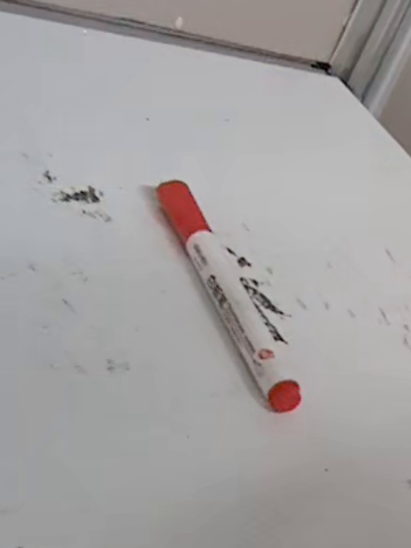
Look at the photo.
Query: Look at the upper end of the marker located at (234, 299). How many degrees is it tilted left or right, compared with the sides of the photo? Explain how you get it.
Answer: Ends: upper (165, 181); lower (296, 407)
Result: 30 deg left
